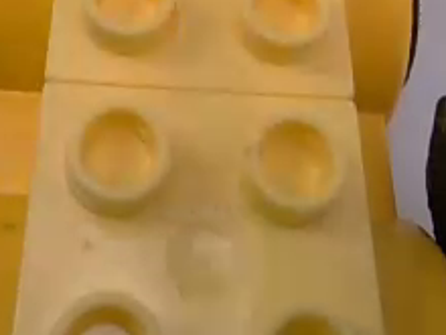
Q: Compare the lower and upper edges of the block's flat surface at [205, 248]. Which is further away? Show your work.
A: Normal (right, down, forward): x=0.07, y=-0.41, z=-0.91
Result: The upper edge.
